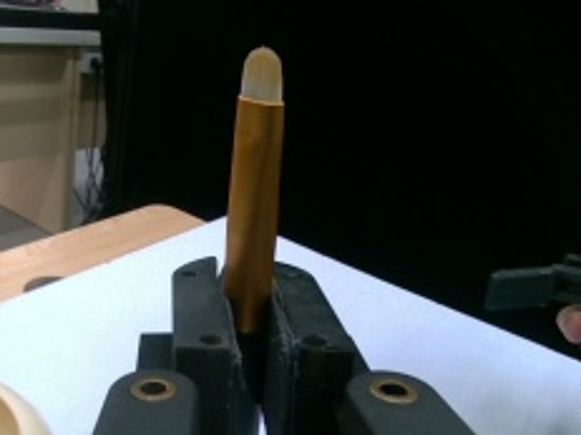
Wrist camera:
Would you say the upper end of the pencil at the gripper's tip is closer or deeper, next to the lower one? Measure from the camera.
closer
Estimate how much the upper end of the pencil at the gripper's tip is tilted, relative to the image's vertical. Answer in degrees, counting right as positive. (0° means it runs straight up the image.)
4
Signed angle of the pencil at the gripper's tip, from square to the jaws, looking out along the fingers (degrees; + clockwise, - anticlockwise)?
2
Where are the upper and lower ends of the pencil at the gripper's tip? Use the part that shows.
(266, 49) and (244, 333)
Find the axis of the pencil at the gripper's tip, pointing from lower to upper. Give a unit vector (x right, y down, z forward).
x=0.08, y=-0.98, z=-0.17
